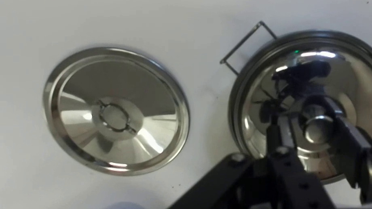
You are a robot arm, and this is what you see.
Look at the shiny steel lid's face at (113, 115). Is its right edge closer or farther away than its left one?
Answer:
closer
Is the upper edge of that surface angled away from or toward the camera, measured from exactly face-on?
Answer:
toward
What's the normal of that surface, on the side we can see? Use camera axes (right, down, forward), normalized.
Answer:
[-0.18, 0.36, -0.92]
